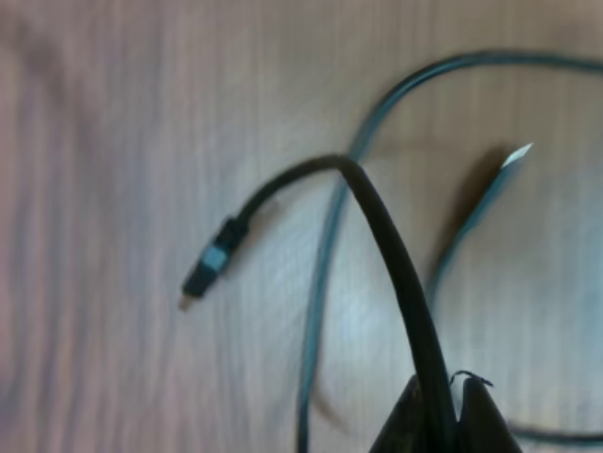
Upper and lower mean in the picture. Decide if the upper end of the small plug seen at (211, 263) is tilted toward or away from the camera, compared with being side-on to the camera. Toward
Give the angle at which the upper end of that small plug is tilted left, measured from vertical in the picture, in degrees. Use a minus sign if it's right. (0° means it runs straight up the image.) -34
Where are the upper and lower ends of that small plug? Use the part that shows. (240, 221) and (181, 308)
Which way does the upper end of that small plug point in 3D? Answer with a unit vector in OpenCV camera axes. [0.54, -0.80, -0.27]
